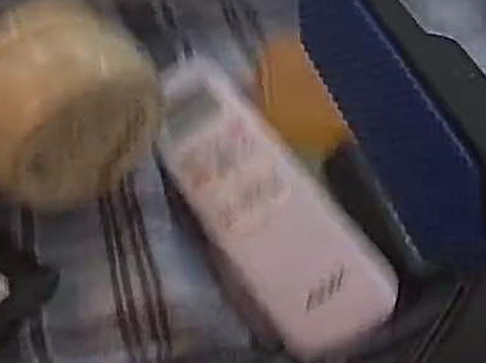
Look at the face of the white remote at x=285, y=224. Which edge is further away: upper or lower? upper
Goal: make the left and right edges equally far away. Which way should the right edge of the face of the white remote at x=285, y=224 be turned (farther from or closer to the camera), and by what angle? turn it farther from the camera by 7°
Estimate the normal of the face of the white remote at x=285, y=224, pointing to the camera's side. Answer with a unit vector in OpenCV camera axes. (-0.16, -0.42, -0.90)
